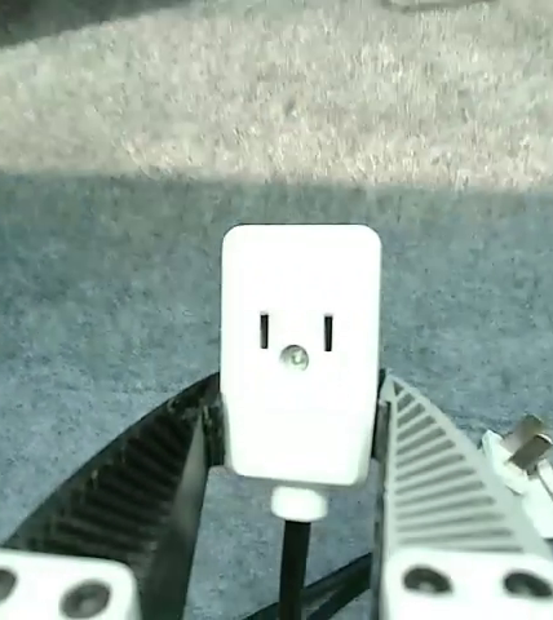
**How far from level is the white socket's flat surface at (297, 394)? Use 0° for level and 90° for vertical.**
9 degrees

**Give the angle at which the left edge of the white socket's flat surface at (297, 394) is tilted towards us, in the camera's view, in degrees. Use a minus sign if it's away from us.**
-8

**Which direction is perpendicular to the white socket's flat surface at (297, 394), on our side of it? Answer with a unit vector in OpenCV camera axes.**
(-0.17, -0.07, -0.98)

